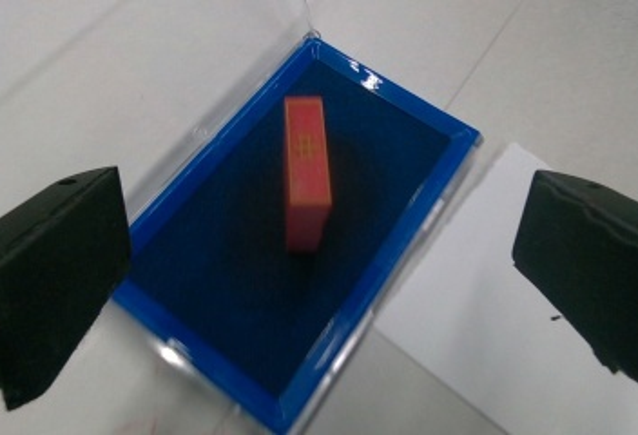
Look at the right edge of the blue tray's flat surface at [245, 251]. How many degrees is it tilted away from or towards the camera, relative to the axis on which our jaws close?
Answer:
2 degrees away from the camera
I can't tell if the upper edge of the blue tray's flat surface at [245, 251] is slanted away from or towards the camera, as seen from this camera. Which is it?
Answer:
away from the camera
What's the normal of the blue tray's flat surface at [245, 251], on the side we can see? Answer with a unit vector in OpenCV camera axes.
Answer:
(0.08, -0.37, -0.93)
